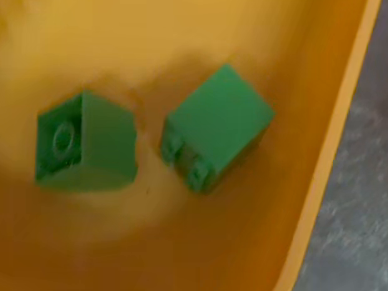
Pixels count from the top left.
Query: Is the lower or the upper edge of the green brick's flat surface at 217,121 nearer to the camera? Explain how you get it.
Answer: Normal (right, down, forward): [0.11, -0.37, -0.92]
Result: lower
